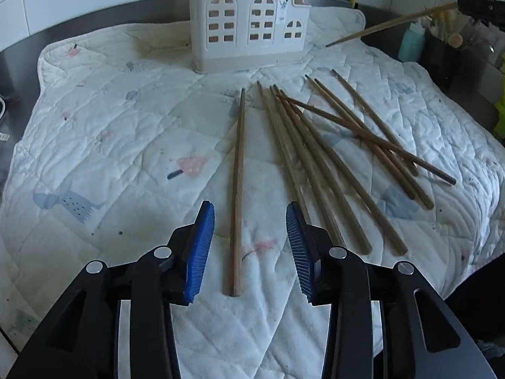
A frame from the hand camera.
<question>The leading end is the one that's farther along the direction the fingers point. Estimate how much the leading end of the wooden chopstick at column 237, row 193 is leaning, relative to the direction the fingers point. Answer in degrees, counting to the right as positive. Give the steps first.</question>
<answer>Ends: upper column 242, row 88; lower column 234, row 296
Axis, lower to upper (right, down, forward): (-0.01, -0.81, 0.59)
Fingers: (-0.02, -0.43, 0.90)
Result: 0</answer>
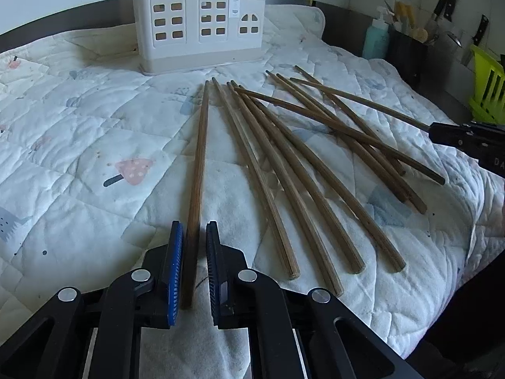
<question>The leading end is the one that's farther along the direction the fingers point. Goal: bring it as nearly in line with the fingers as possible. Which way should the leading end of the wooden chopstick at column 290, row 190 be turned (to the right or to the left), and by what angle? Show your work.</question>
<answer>Ends: upper column 231, row 89; lower column 338, row 297
Axis, lower to upper (right, down, forward): (-0.30, -0.74, 0.60)
Fingers: (-0.23, -0.35, 0.91)
Result: turn it 9 degrees right</answer>
